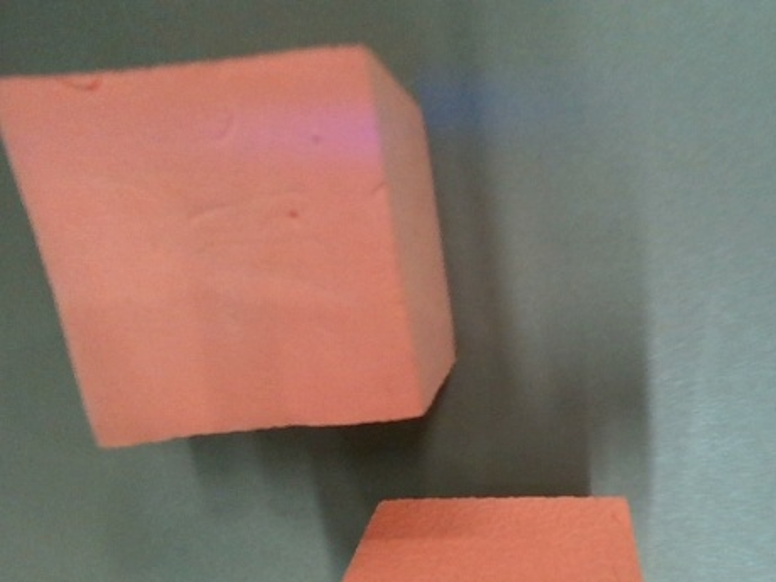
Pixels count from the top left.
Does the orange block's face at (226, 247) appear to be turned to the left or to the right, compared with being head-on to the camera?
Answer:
to the left
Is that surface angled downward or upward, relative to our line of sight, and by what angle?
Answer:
1 deg downward
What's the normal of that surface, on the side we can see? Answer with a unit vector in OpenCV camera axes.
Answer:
(-0.24, 0.07, -0.97)
